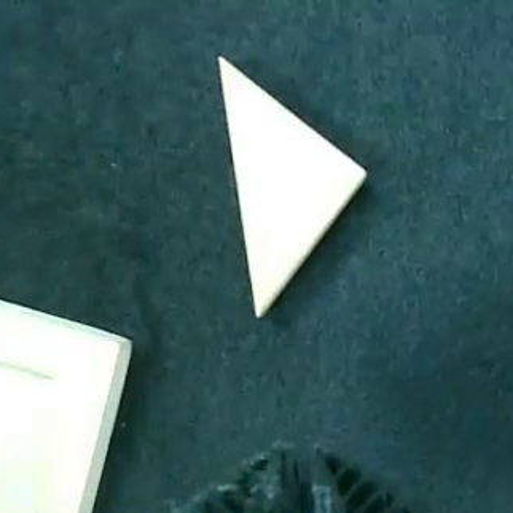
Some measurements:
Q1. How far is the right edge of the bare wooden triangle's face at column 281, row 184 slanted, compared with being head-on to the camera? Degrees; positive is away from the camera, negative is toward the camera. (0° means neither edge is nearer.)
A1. -7

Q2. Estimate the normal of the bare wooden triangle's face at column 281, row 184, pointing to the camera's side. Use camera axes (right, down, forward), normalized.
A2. (-0.16, -0.02, -0.99)

